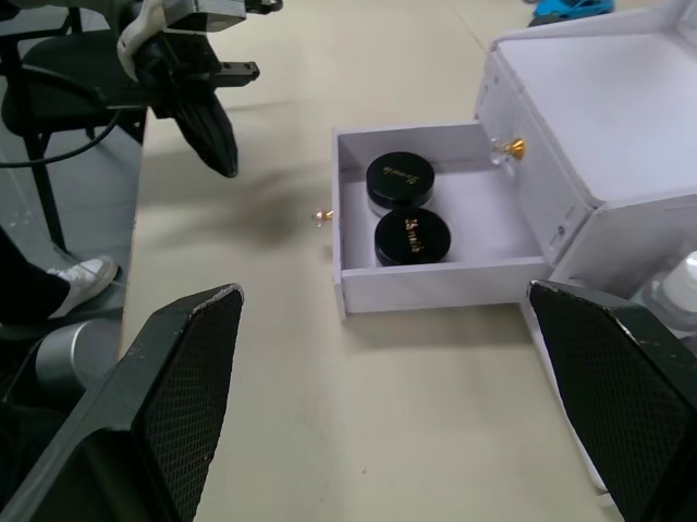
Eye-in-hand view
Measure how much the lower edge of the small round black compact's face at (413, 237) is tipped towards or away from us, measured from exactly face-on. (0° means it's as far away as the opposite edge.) Towards us by 36 degrees.
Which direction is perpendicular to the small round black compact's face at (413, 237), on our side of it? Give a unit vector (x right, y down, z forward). x=-0.11, y=-0.54, z=-0.83
